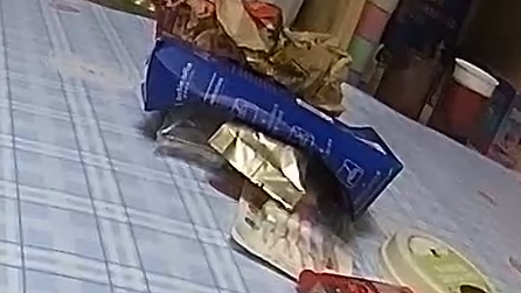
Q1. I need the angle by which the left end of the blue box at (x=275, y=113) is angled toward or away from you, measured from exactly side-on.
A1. 4° toward

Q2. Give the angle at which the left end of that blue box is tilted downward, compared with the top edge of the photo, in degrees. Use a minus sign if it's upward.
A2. -27

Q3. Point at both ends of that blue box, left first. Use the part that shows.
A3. (x=150, y=55) and (x=396, y=180)

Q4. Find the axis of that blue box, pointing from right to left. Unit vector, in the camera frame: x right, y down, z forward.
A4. x=-0.90, y=-0.43, z=-0.07

